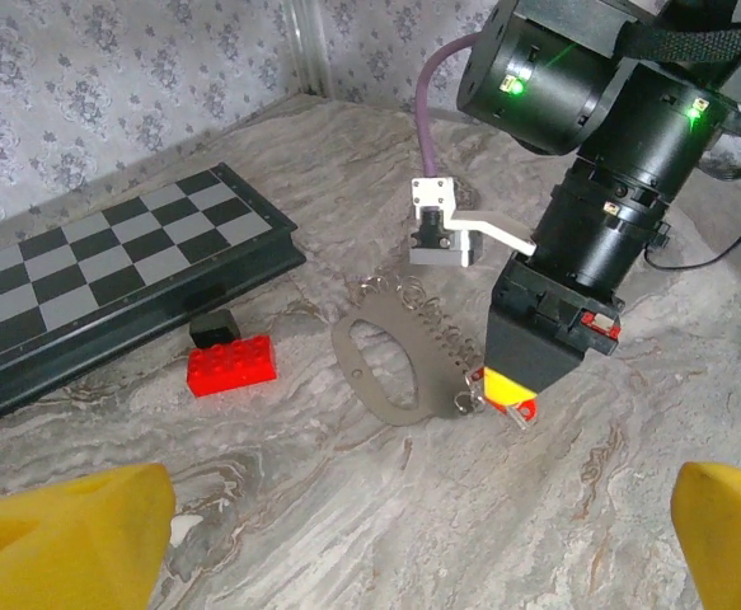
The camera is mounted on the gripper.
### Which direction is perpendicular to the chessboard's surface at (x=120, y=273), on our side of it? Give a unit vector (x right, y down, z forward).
x=-0.12, y=-0.72, z=-0.69

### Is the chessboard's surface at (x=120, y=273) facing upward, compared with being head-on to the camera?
Yes.

